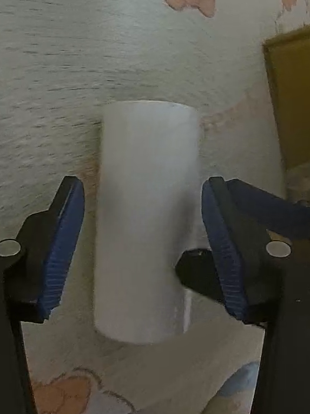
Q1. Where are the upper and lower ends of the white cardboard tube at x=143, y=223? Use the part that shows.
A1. x=154, y=100 and x=131, y=344

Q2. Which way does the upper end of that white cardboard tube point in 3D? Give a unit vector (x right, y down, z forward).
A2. [0.09, -0.99, -0.10]

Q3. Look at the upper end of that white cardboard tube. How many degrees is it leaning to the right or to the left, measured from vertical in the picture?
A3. To the right by 5°

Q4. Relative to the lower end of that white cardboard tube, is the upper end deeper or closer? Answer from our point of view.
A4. Closer

